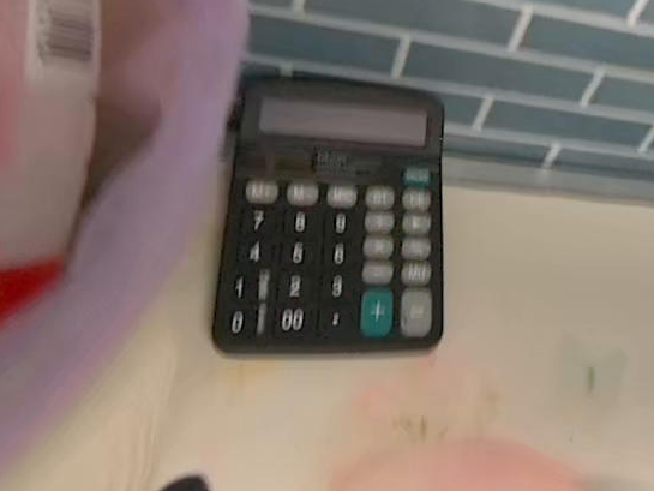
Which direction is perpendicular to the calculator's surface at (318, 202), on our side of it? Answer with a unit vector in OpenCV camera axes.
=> [0.11, -0.32, -0.94]
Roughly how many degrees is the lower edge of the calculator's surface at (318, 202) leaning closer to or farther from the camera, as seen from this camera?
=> closer by 22°
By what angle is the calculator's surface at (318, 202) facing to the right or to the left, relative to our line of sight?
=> right by 6°
